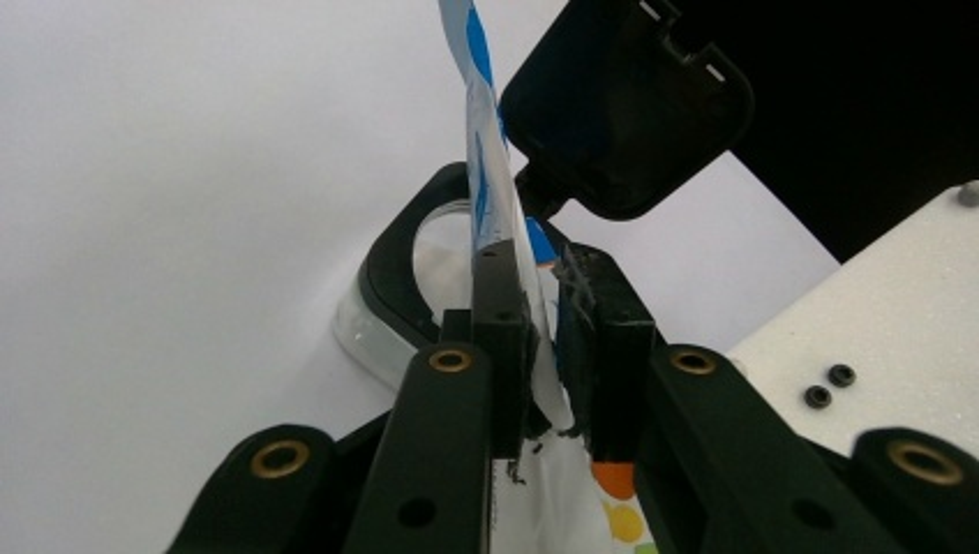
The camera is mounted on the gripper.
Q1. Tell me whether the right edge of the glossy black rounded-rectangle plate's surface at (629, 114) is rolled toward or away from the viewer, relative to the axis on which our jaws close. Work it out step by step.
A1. Normal (right, down, forward): [-0.36, 0.57, -0.74]
Line between the fingertips: [1.00, 0.00, 0.00]
Result: toward

